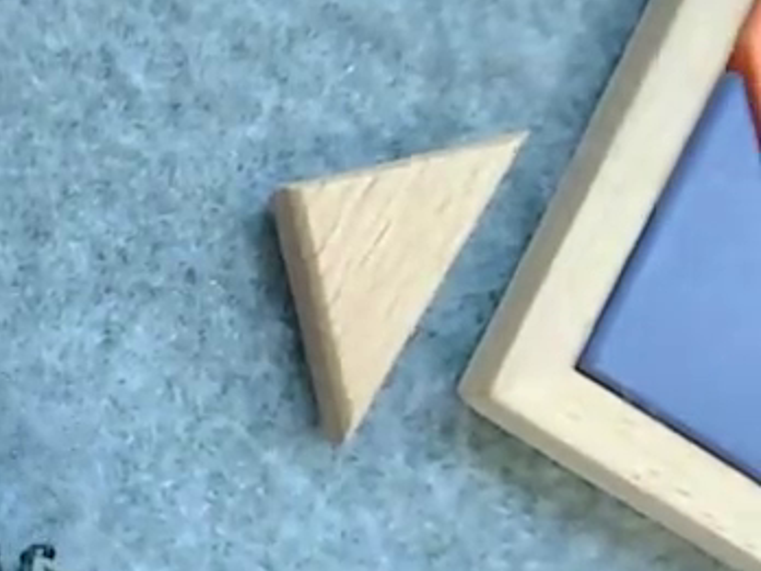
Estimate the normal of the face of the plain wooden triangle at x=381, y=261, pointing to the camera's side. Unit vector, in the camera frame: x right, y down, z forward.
x=0.45, y=-0.12, z=-0.89

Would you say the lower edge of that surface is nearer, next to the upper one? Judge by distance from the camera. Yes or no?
yes

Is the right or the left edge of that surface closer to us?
the left edge

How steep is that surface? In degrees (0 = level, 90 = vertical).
1°

